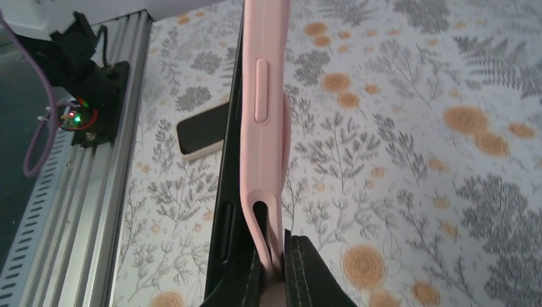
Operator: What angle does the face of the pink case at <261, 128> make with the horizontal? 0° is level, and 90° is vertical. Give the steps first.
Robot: Normal (right, down, forward): (0.19, -0.01, -0.98)
Up: (-0.19, -0.56, -0.81)
Result: 40°
